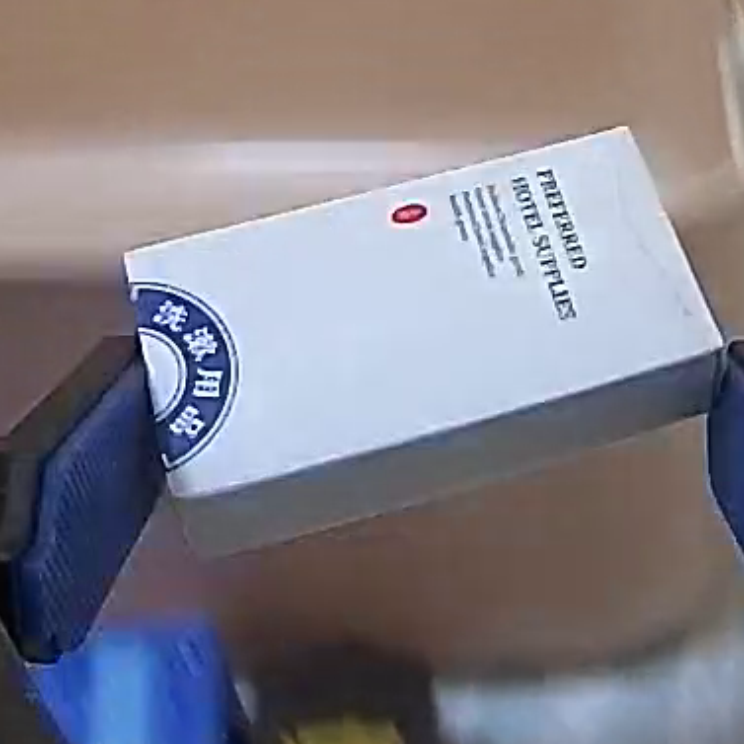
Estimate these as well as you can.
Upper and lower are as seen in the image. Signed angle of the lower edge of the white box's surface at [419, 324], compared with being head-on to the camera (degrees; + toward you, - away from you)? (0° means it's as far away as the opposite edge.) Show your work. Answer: Normal (right, down, forward): [-0.07, -0.48, -0.88]
Result: 30
